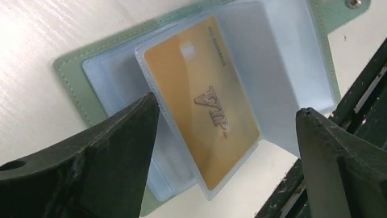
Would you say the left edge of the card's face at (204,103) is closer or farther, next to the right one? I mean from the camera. closer
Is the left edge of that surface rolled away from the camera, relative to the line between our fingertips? nope
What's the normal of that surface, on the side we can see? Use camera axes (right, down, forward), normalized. [0.61, 0.06, -0.79]
